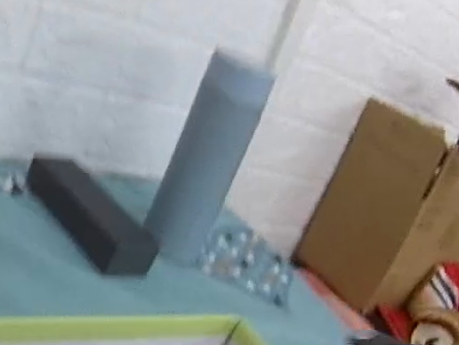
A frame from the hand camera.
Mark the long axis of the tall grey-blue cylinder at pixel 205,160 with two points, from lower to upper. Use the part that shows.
161,256 and 246,63
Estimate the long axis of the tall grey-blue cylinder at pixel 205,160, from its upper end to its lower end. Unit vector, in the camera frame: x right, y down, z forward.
x=-0.42, y=0.87, z=0.26
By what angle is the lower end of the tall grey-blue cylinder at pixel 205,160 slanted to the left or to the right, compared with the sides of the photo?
24 deg left
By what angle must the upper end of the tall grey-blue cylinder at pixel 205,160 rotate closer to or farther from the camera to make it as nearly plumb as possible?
turn it 1 deg closer to the camera
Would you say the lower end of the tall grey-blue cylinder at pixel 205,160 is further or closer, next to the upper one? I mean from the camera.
further
